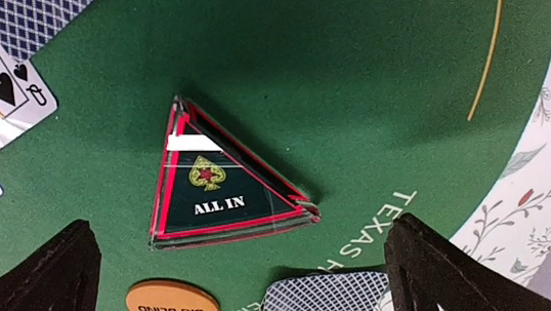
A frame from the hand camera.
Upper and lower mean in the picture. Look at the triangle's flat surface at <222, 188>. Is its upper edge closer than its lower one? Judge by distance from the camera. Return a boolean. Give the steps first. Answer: Normal (right, down, forward): x=0.07, y=0.55, z=-0.83
Result: true
